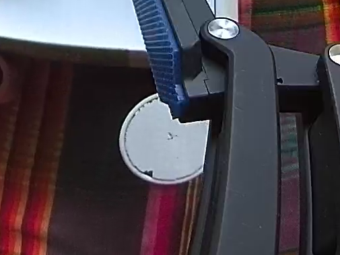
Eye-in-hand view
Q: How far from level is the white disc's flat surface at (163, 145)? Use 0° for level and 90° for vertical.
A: 1°
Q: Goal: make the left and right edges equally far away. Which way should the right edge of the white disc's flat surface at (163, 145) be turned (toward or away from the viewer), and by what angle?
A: turn it toward the viewer by 3°
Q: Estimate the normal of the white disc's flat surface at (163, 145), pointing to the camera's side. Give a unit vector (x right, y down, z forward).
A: x=0.06, y=-0.03, z=-1.00
